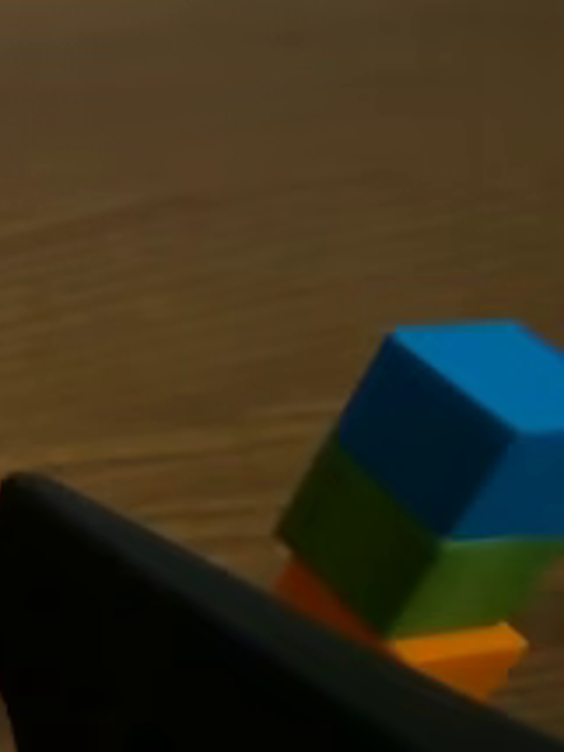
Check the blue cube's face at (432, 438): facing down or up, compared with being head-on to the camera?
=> Down.
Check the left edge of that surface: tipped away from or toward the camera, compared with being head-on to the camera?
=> Away.
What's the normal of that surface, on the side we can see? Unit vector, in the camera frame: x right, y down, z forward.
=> [-0.74, 0.10, -0.67]
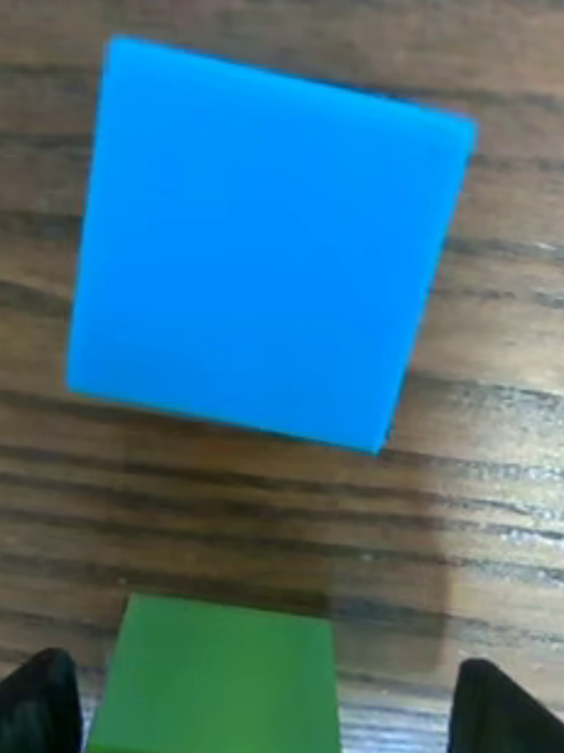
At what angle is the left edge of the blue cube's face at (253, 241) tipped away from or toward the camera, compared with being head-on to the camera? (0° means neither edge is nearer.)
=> Away by 3°.
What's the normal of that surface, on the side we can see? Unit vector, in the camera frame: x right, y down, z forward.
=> [-0.02, 0.27, -0.96]
